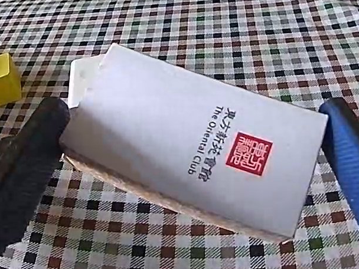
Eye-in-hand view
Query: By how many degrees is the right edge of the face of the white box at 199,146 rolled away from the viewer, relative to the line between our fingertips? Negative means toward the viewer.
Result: -2
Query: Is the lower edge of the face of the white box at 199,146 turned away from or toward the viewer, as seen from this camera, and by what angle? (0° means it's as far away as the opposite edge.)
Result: toward the viewer by 18 degrees
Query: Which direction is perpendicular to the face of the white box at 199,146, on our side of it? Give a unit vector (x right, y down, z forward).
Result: x=-0.06, y=-0.33, z=-0.94
